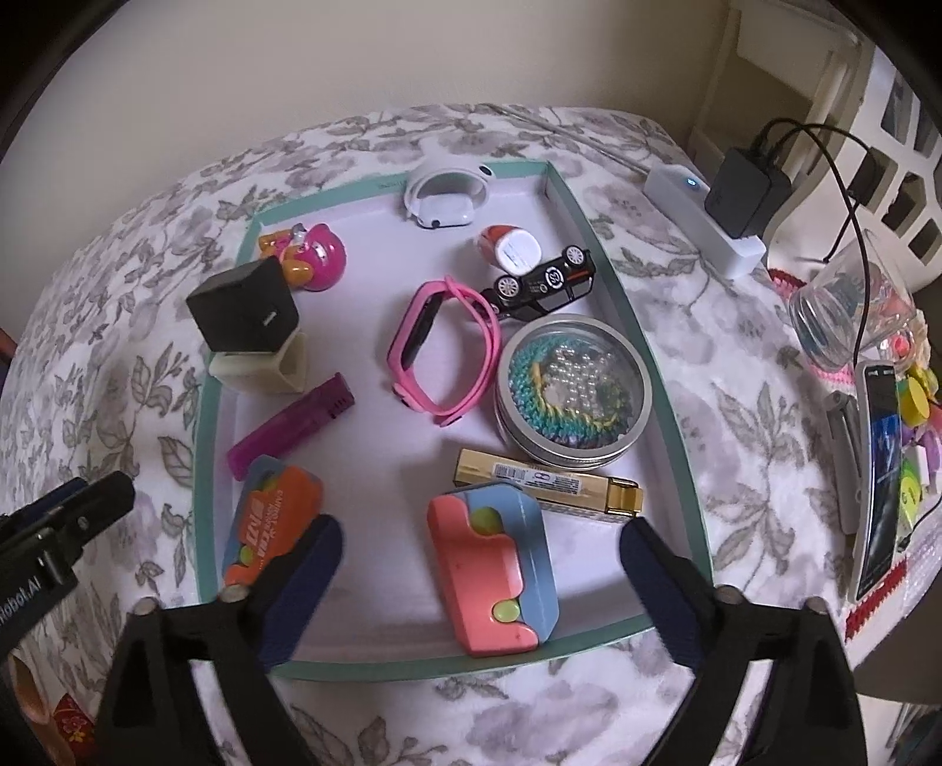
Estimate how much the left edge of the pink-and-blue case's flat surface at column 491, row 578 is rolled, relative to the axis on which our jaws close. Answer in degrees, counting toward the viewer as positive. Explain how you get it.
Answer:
Normal (right, down, forward): x=-0.02, y=-0.18, z=-0.98
Line between the fingertips: x=1.00, y=0.00, z=-0.01
Result: -1
